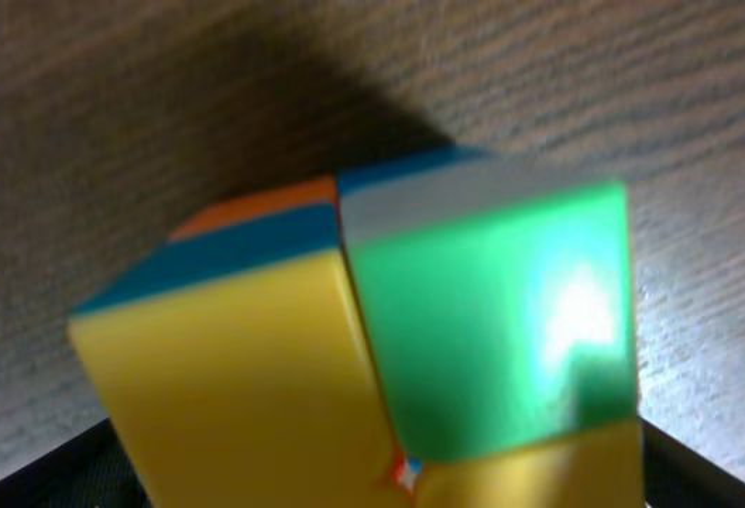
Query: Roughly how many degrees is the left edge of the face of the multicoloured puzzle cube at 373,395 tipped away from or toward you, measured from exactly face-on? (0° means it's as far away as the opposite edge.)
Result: 7 degrees toward me
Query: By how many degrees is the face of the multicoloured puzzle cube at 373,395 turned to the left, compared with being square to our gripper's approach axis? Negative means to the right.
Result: -5
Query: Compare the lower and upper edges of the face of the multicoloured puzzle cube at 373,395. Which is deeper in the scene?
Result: the lower edge
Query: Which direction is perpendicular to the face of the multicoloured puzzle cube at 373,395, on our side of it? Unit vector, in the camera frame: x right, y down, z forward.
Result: x=0.11, y=0.31, z=-0.94
